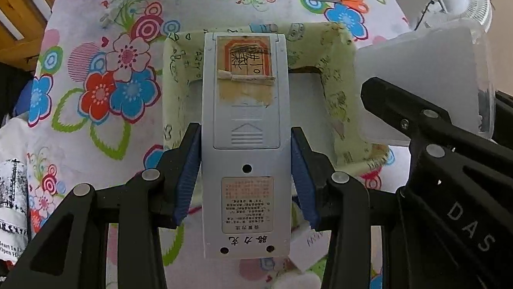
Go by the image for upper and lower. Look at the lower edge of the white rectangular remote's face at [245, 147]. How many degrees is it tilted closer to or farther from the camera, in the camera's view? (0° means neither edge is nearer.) Farther by 3 degrees
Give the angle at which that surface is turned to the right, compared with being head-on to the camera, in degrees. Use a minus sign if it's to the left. 5
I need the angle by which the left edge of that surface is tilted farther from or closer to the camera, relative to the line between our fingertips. Closer by 3 degrees
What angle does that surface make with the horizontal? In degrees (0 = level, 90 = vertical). 12 degrees
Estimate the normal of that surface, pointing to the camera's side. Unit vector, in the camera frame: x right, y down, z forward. x=0.13, y=0.03, z=-0.99
